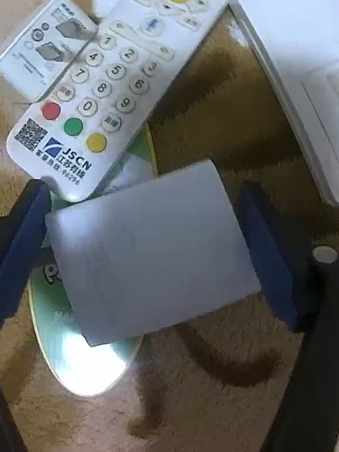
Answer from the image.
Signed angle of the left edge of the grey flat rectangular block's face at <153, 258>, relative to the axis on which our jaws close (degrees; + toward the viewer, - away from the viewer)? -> -5
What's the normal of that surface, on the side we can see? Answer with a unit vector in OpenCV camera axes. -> [-0.01, -0.01, -1.00]
